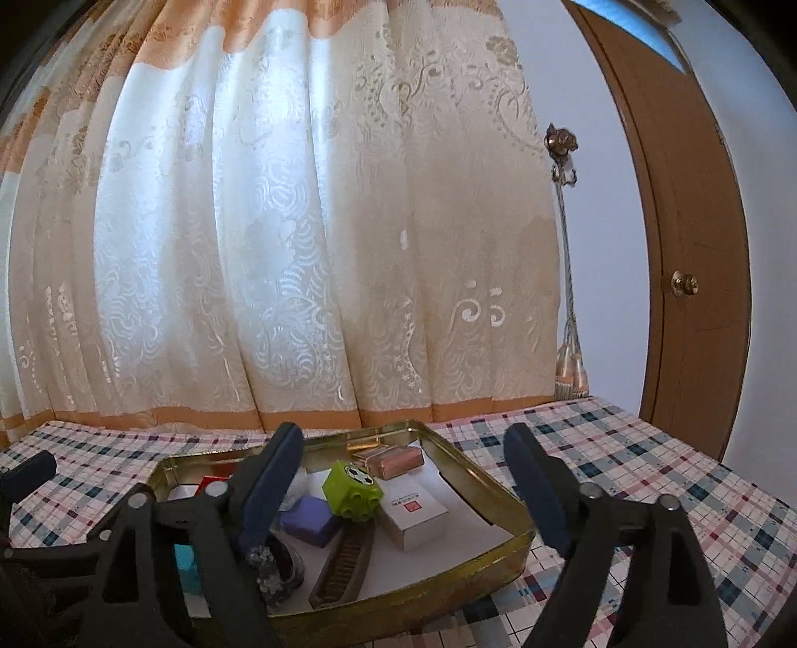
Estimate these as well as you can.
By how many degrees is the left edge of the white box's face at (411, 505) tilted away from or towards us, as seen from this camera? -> 2° away
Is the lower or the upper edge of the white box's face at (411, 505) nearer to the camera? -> lower
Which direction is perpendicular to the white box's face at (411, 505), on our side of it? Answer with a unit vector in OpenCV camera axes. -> x=-0.04, y=-0.99, z=-0.14
